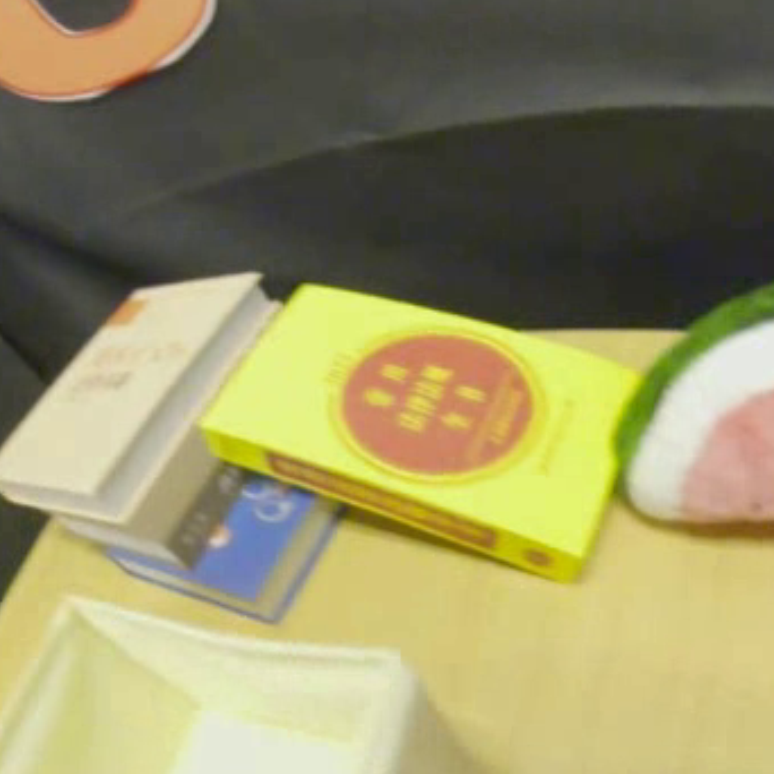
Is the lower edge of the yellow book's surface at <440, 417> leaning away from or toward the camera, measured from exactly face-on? toward the camera
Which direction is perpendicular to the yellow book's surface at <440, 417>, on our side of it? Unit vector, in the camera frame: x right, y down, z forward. [-0.04, -0.64, -0.77]
